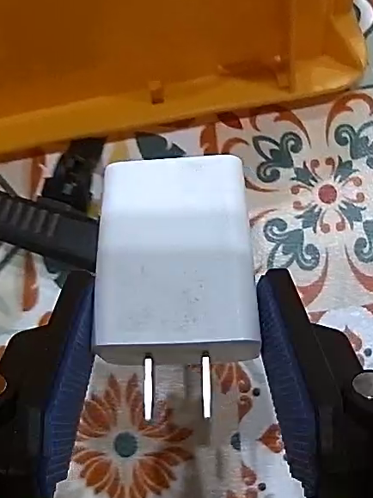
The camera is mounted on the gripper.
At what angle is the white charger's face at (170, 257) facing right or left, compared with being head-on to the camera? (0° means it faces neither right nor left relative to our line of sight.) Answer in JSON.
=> {"direction": "left", "degrees": 7}
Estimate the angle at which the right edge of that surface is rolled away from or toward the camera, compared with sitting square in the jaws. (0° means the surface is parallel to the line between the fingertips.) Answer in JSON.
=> {"direction": "toward", "degrees": 6}
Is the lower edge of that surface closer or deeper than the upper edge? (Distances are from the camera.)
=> closer
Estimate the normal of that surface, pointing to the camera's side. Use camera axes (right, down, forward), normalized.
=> (-0.09, -0.35, -0.93)
